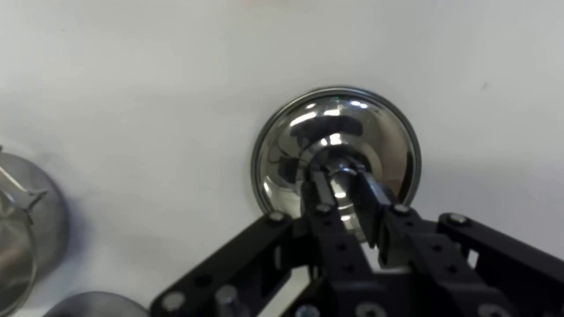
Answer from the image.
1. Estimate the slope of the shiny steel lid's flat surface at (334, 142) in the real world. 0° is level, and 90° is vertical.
1 degree
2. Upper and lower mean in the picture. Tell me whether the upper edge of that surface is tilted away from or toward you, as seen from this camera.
toward me
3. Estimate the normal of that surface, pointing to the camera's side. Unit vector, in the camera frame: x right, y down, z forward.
x=-0.04, y=0.20, z=-0.98
